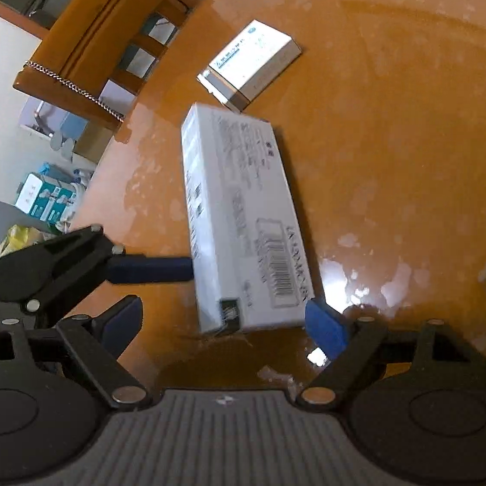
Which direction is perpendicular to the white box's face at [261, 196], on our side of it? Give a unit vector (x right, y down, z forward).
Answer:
x=0.47, y=-0.36, z=-0.81
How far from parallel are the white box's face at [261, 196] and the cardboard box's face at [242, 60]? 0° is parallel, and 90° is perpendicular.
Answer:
61 degrees
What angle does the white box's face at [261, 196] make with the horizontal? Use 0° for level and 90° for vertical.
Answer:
61 degrees
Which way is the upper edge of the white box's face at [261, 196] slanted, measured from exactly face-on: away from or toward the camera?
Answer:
away from the camera
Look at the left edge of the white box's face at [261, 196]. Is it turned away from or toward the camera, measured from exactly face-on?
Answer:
toward the camera
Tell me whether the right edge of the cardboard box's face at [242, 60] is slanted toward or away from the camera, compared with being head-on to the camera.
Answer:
toward the camera
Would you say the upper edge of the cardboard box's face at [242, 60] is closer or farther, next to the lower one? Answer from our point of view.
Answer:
farther
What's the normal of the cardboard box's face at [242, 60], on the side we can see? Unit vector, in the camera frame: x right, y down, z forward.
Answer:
x=-0.52, y=-0.17, z=-0.84
